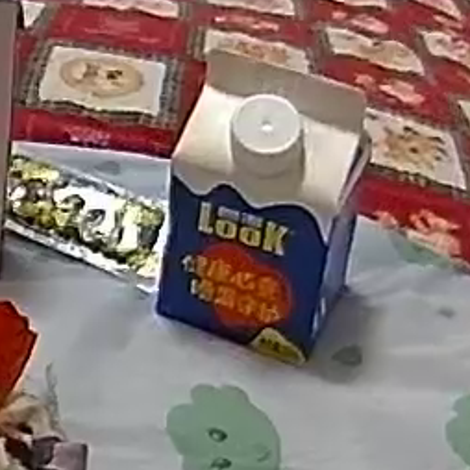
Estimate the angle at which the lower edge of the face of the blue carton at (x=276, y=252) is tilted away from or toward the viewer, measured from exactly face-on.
27 degrees away from the viewer.
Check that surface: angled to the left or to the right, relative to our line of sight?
To the left.
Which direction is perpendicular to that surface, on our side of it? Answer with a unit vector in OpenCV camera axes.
[-0.32, 0.42, -0.85]
